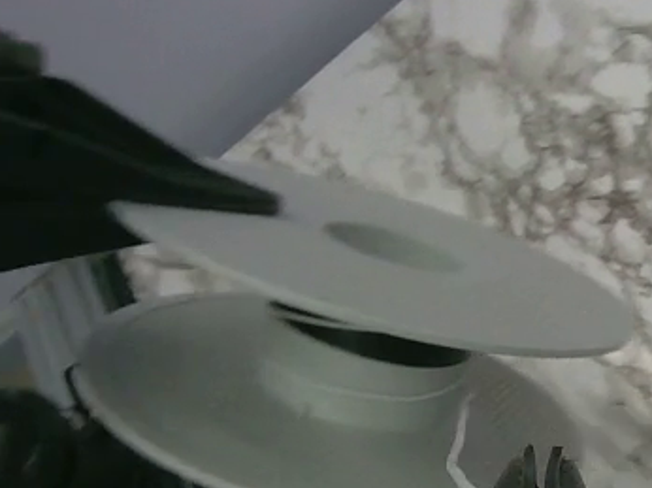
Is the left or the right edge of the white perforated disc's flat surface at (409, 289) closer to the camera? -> left
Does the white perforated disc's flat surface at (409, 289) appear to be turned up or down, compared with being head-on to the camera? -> up
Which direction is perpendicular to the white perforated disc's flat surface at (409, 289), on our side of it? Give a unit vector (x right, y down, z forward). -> (0.20, -0.94, -0.28)
